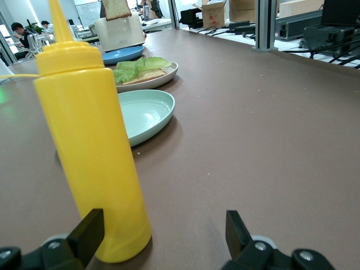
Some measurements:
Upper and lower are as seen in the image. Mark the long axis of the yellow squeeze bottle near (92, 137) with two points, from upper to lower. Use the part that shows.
(45, 0) and (134, 256)
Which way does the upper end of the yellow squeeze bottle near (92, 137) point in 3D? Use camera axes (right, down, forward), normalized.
[-0.17, -0.92, -0.36]
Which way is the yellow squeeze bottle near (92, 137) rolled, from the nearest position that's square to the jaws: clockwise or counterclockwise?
Counterclockwise.
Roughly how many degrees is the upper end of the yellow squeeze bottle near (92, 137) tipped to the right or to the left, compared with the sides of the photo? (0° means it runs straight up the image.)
19° to the left.
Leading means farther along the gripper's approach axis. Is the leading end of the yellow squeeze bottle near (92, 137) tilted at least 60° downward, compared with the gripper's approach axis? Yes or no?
Yes.
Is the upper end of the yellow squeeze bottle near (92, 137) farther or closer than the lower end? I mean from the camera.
Closer.
